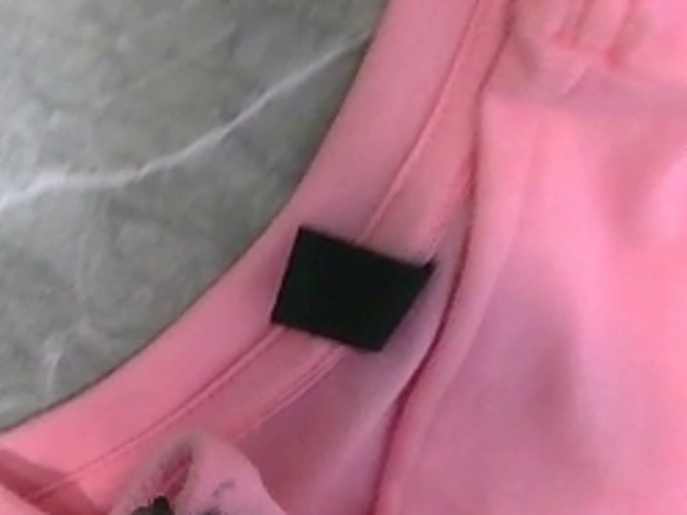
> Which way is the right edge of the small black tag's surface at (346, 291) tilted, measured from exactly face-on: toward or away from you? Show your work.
Normal (right, down, forward): (0.18, 0.35, -0.92)
Result: Away from me
